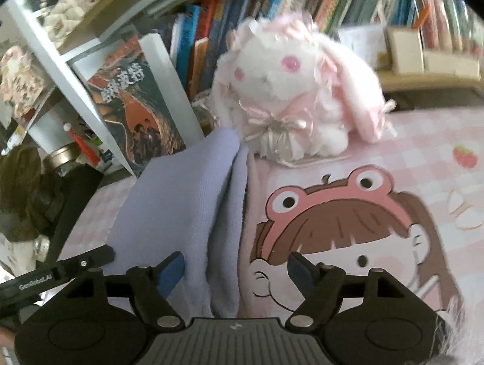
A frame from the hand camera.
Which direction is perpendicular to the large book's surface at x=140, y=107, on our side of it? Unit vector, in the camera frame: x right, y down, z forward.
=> (-0.38, 0.57, -0.73)
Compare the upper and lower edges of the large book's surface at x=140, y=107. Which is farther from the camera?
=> the lower edge
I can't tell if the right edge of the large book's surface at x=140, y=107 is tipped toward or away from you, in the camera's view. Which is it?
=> toward me
